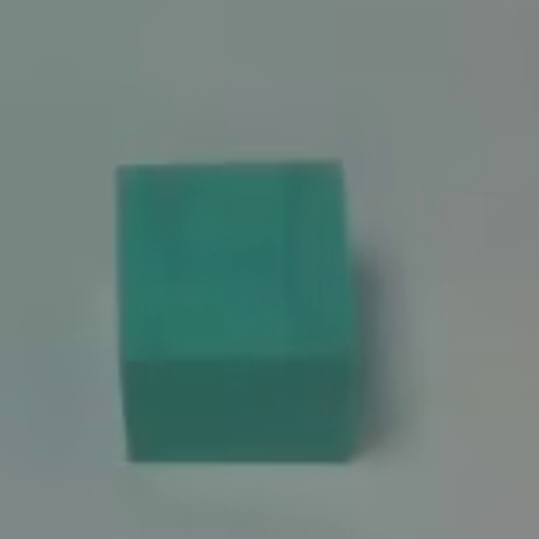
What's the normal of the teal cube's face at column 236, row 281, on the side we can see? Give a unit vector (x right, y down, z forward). (0.02, -0.55, -0.83)
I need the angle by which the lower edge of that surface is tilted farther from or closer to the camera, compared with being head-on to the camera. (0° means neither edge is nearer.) Closer by 33°.
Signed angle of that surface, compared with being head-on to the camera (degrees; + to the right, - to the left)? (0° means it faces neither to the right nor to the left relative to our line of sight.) 0
